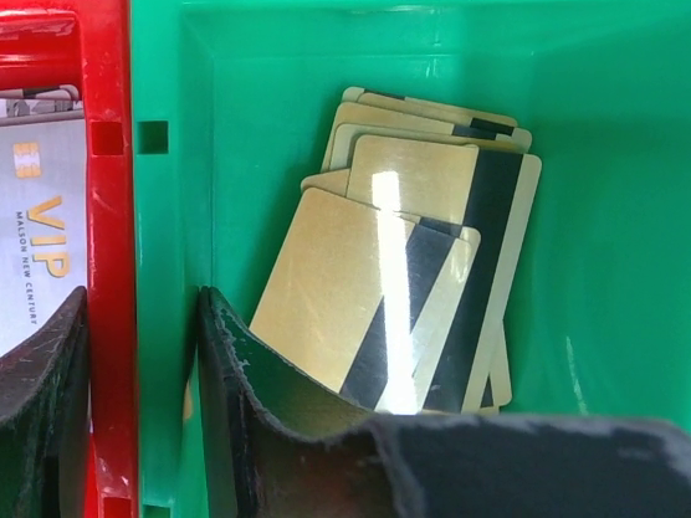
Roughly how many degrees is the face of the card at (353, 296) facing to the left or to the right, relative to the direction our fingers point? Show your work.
Normal (right, down, forward): [0.16, 0.16, -0.97]
Fingers: [-0.20, -0.80, 0.56]
Result: 13° left

